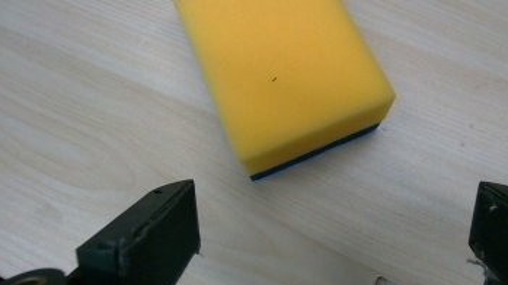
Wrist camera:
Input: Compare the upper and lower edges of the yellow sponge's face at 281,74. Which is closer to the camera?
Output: the lower edge
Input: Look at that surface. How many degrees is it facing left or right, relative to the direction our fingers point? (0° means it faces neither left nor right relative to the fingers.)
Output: 1° left
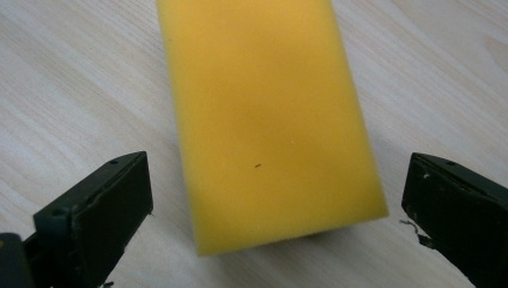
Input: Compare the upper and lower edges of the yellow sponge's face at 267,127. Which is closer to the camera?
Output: the lower edge
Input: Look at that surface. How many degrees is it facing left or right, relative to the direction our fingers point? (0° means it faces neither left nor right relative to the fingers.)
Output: 1° right
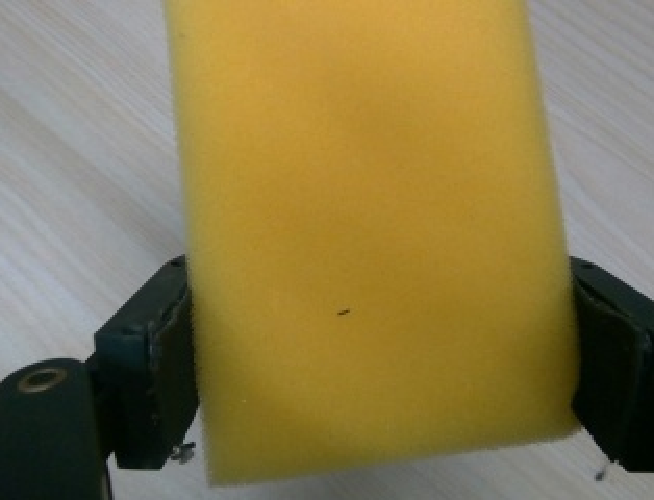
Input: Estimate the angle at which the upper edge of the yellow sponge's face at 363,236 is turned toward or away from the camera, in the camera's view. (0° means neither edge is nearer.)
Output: 5° away from the camera
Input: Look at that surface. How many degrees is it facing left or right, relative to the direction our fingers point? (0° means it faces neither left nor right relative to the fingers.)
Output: 2° right
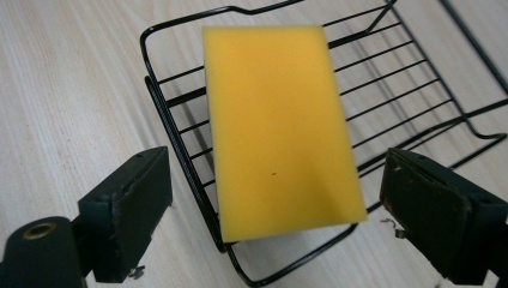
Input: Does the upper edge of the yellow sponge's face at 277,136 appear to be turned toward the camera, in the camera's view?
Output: nope
